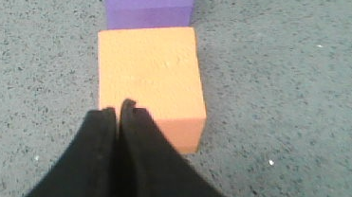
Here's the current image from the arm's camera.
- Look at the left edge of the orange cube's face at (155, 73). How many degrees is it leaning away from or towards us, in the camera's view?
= 0°
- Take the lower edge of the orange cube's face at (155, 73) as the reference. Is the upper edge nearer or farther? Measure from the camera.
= farther
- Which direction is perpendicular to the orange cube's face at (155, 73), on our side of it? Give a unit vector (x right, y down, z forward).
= (0.05, -0.38, -0.92)
